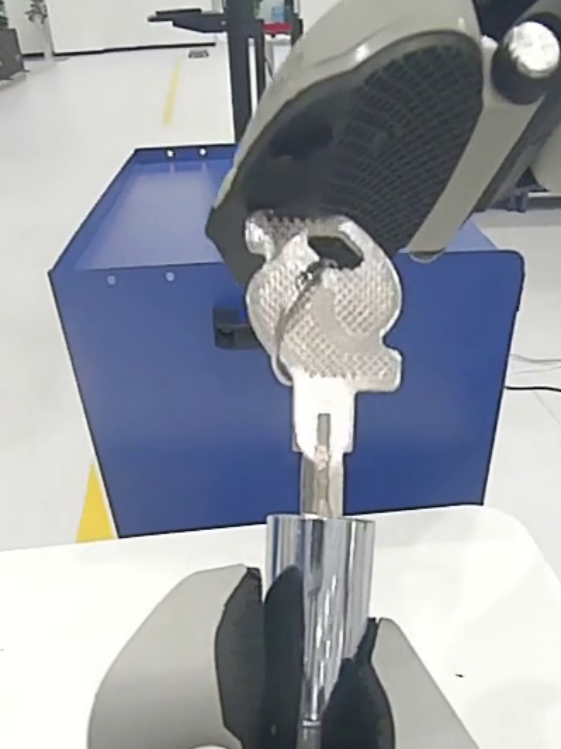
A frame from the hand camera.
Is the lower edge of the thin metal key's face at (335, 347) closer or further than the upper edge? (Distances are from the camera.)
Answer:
Closer
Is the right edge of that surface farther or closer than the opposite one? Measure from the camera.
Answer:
Farther
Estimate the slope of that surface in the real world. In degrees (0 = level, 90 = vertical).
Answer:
50°
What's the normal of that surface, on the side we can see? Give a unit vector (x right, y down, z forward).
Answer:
x=0.15, y=-0.30, z=-0.94
